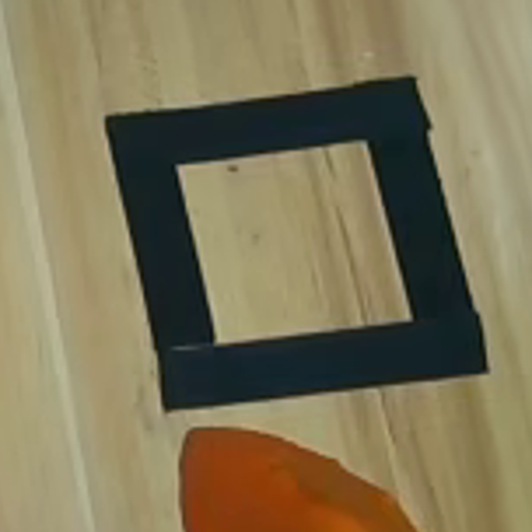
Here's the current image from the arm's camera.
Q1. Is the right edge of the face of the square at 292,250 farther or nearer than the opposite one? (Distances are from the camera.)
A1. Farther

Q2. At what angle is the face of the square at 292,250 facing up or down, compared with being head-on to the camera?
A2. Up by 20 deg

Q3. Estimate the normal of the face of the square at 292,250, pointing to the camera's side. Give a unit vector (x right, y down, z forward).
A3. x=0.28, y=-0.32, z=-0.91

